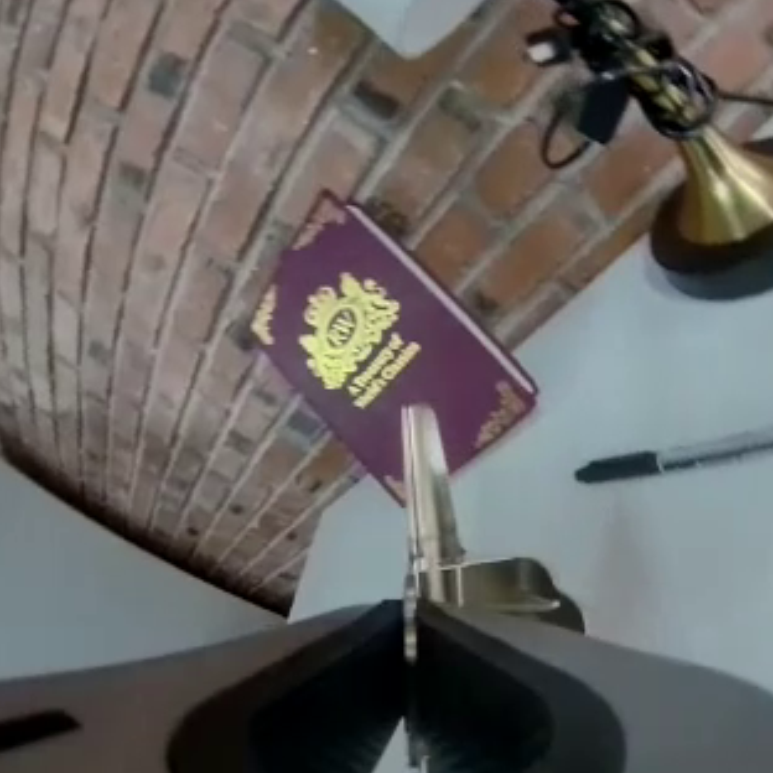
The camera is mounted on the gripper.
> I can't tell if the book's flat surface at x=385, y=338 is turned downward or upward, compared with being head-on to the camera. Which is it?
Down
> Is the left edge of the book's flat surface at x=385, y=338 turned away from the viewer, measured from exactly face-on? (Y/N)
Y
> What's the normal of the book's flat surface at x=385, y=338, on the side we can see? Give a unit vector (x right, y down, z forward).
[-0.47, 0.27, -0.84]
